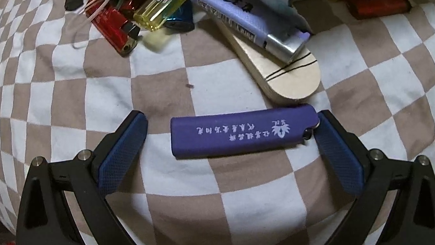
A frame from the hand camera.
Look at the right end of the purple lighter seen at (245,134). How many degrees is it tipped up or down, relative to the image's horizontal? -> up by 7°
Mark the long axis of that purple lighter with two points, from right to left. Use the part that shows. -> (319,121) and (169,139)
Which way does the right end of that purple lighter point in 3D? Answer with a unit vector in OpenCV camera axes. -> x=0.99, y=-0.09, z=-0.07
